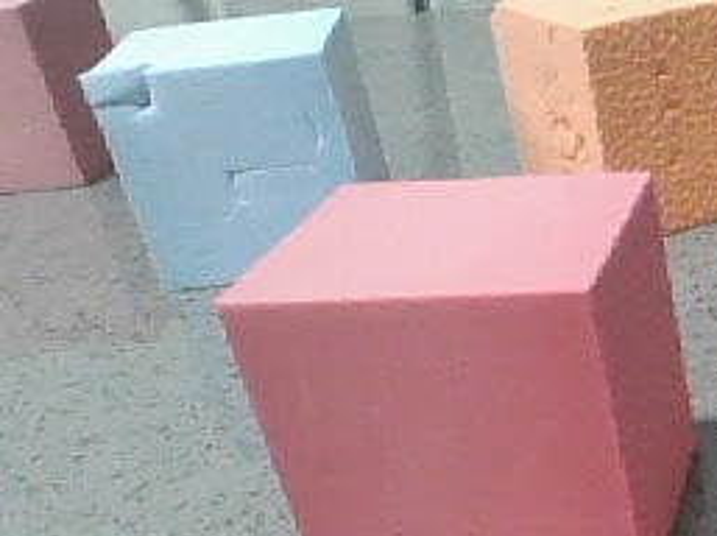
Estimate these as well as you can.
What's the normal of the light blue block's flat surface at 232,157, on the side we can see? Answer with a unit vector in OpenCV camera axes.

x=-0.10, y=0.36, z=-0.93

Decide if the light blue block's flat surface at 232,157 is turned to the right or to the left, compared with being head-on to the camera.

Left.

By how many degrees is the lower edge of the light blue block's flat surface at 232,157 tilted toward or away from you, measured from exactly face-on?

Away by 18 deg.

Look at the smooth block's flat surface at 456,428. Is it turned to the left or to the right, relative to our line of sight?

Left.

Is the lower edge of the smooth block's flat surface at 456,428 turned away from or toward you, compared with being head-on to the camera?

Away.

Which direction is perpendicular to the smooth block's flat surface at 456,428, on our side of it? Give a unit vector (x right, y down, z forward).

x=-0.34, y=0.37, z=-0.87

